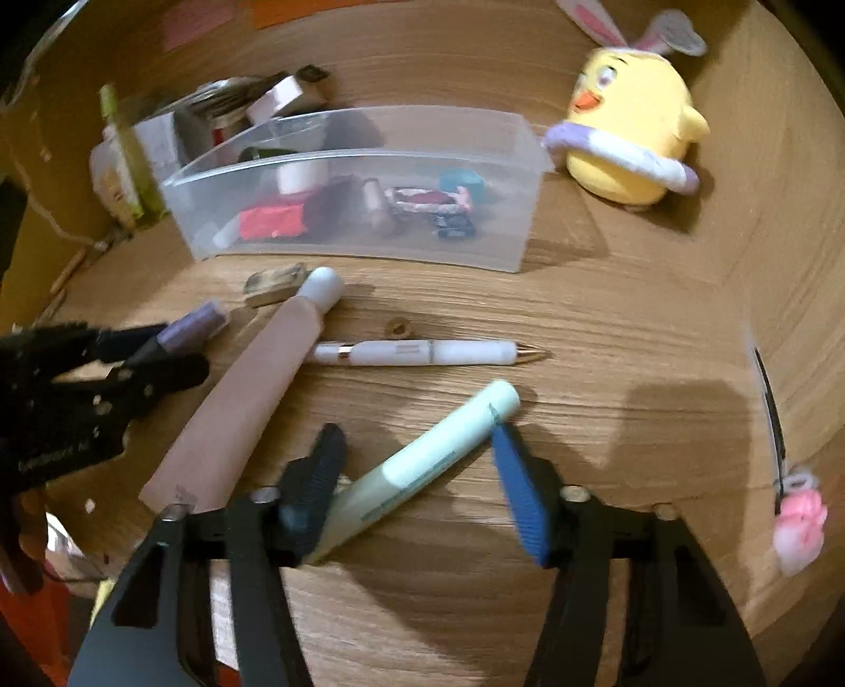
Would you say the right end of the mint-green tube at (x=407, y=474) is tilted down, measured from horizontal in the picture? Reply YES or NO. NO
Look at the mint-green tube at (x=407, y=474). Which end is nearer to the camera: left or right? the left end
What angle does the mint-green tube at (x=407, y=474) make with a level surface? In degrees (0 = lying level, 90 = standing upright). 0 degrees
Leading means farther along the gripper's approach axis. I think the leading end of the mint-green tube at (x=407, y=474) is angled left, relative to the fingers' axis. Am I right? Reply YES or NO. NO
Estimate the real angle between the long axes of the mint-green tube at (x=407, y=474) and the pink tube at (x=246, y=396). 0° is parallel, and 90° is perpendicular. 32 degrees
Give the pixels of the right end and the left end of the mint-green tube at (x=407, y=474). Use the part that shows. (x=512, y=385) and (x=295, y=554)
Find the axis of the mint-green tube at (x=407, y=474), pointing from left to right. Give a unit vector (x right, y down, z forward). x=0.76, y=-0.51, z=0.41
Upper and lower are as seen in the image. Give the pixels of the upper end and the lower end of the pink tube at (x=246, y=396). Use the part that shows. (x=337, y=273) and (x=172, y=526)
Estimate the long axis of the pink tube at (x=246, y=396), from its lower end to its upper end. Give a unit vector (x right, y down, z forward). x=0.30, y=-0.71, z=0.64
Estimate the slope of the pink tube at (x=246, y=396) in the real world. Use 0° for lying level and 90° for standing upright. 2 degrees
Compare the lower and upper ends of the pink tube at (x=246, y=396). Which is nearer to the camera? the lower end
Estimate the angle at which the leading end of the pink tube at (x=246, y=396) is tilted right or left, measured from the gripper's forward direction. right by 22 degrees
